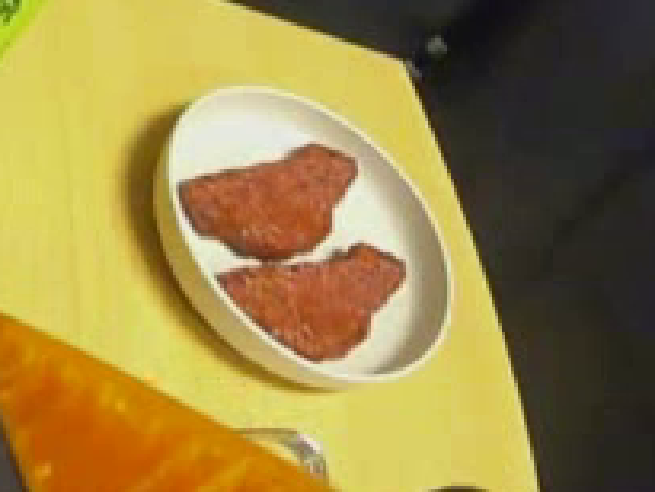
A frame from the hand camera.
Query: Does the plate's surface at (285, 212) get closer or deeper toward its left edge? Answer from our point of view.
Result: closer
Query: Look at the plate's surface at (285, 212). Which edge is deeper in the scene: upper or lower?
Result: the upper edge
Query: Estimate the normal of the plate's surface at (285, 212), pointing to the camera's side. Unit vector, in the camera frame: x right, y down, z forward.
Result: [0.63, -0.51, -0.59]
